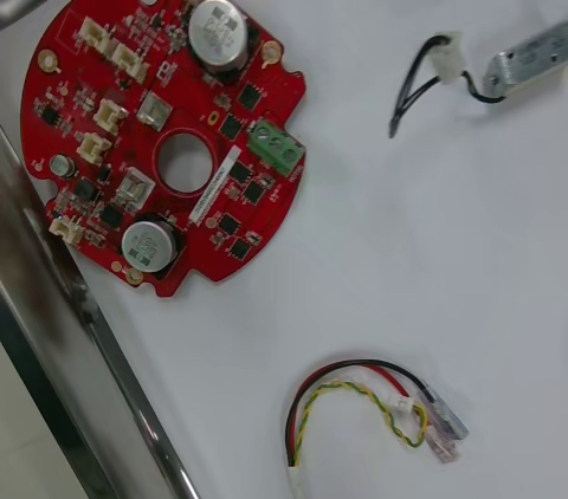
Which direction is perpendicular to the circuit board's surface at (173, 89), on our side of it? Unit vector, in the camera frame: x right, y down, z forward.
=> x=0.01, y=0.13, z=-0.99
